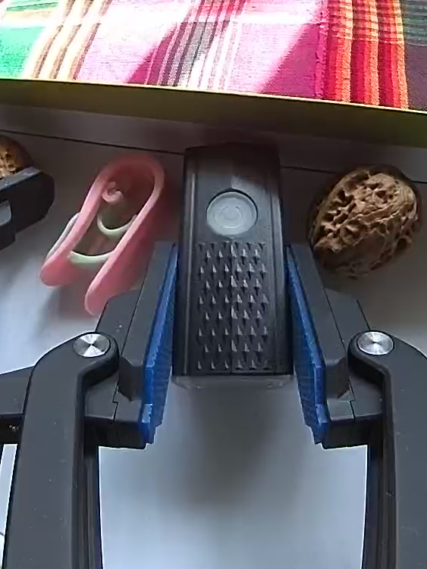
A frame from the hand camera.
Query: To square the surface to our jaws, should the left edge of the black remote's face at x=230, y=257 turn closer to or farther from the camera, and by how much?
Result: Turn it 7 deg closer to the camera
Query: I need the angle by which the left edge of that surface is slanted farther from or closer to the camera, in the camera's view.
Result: 7 deg farther
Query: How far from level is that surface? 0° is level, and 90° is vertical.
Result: 4 deg
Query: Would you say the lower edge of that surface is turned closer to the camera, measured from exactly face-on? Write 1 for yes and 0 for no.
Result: 1
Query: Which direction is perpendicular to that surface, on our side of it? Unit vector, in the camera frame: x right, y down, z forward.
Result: (-0.14, -0.29, -0.95)
